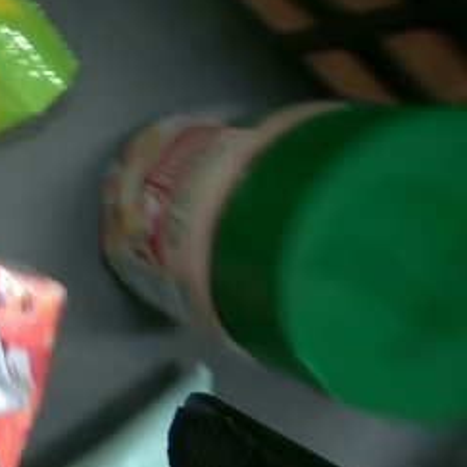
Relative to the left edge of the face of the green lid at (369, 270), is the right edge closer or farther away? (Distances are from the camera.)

Farther away

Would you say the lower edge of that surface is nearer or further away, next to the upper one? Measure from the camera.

Further away

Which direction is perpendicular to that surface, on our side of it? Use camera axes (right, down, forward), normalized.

x=0.52, y=0.18, z=-0.83

